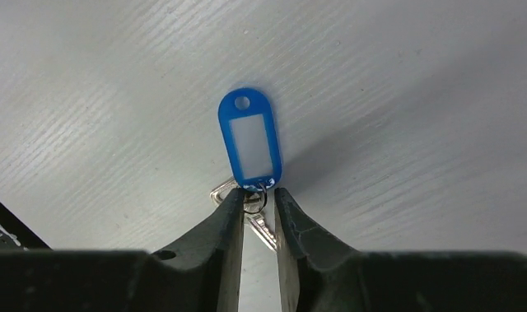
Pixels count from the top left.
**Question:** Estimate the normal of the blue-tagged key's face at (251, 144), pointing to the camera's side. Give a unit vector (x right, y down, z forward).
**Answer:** x=-0.11, y=0.43, z=-0.90

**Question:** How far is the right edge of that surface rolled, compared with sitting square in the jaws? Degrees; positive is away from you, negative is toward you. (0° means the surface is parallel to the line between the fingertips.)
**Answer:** -7

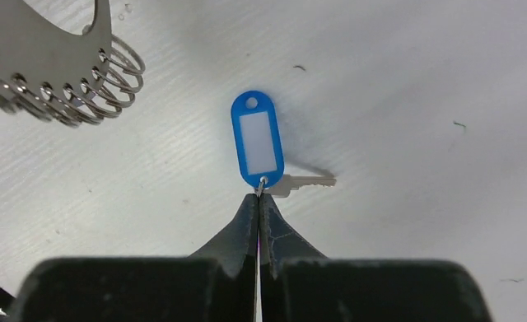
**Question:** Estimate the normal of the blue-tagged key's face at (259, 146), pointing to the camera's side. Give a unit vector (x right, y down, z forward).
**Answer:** x=0.07, y=0.13, z=-0.99

